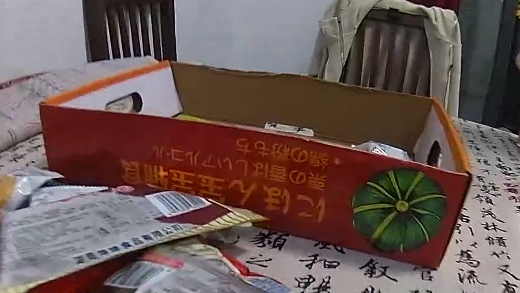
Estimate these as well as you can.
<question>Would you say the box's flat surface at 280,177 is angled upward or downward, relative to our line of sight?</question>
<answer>Downward</answer>
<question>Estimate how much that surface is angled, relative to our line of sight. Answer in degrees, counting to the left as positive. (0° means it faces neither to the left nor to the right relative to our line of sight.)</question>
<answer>17</answer>
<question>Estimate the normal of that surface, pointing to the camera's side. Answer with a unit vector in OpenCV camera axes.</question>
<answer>(-0.31, 0.34, -0.89)</answer>
